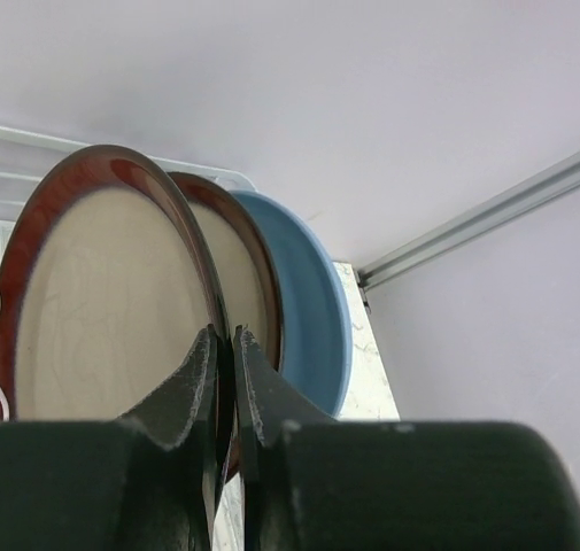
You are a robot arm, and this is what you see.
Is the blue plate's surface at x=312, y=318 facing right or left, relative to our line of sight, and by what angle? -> Left by 35°
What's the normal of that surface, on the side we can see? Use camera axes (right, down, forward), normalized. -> [-0.61, 0.03, -0.79]
